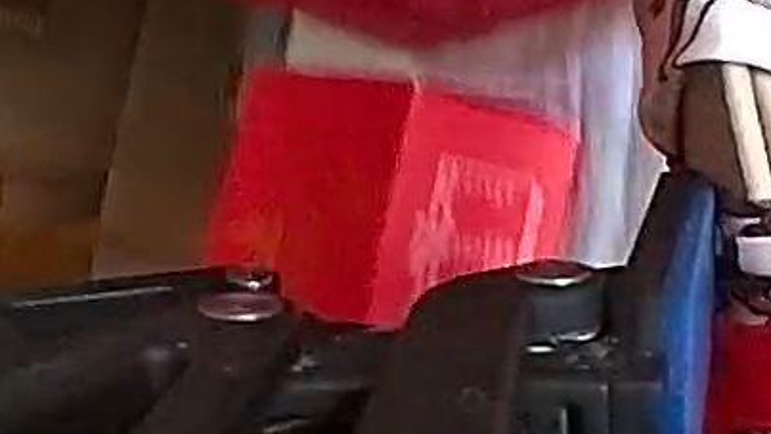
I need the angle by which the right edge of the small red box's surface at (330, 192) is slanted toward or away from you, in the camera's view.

61° toward

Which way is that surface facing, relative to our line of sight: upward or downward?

up

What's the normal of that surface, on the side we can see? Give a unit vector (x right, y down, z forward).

(-0.84, -0.18, -0.51)

